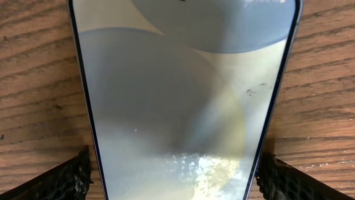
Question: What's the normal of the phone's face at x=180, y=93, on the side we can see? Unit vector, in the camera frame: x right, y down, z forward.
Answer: x=0.01, y=0.40, z=-0.92

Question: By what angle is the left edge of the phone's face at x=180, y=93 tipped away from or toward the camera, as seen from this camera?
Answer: 2° toward the camera

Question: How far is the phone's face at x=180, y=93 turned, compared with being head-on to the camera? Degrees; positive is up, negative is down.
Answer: -21

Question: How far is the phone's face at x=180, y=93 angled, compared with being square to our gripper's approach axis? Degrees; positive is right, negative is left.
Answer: 1

